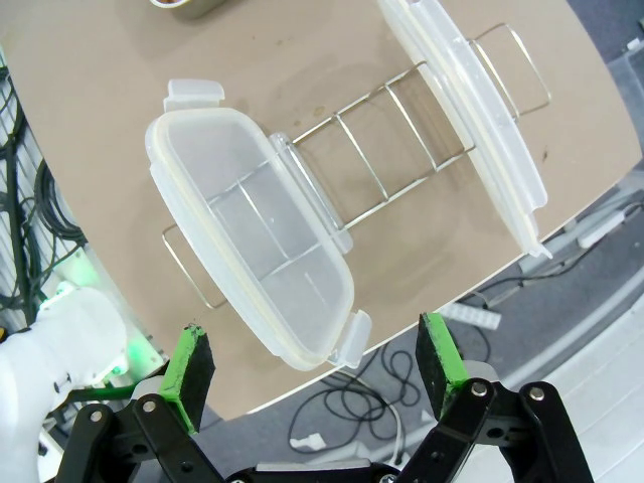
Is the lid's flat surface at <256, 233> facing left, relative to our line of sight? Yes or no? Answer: No
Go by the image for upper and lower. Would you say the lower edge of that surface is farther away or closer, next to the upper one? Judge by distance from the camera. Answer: Closer
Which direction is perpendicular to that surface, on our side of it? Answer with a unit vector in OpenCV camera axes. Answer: [0.81, -0.46, -0.36]
